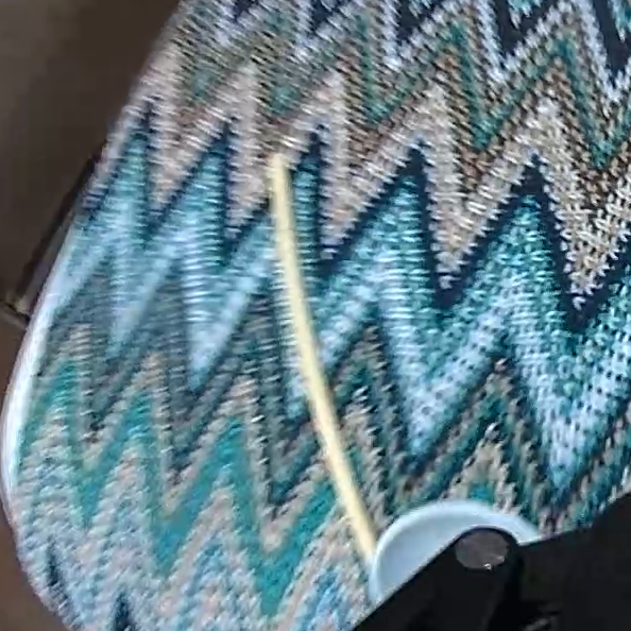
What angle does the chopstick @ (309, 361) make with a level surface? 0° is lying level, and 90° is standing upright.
0 deg
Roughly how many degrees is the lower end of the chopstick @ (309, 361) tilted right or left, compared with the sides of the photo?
14 deg right
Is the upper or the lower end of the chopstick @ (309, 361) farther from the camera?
the upper end
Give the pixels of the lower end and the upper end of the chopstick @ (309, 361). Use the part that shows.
(376, 562) and (276, 152)
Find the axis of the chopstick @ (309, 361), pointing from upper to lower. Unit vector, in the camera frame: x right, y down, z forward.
x=0.19, y=0.91, z=-0.38
